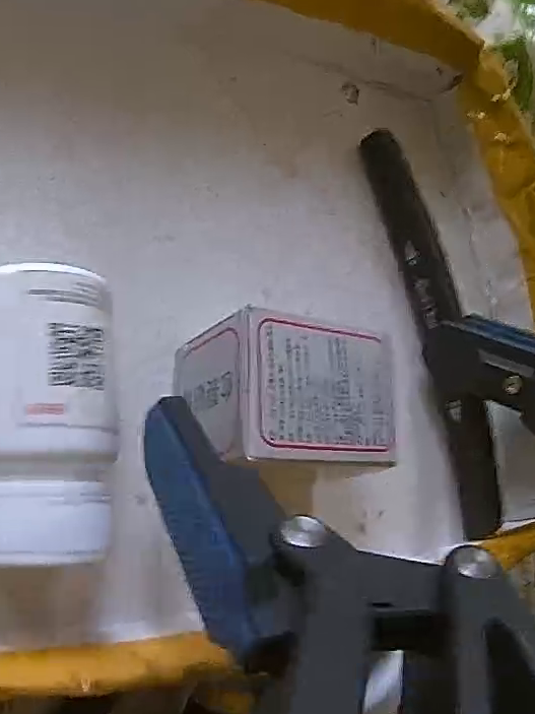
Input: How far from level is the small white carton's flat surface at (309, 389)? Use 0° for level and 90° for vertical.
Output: 2°
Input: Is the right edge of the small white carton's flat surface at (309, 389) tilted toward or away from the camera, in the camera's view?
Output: away
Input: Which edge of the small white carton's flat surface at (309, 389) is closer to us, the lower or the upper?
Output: lower
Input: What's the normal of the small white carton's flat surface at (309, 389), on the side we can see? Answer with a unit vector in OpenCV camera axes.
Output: [0.57, -0.25, -0.79]
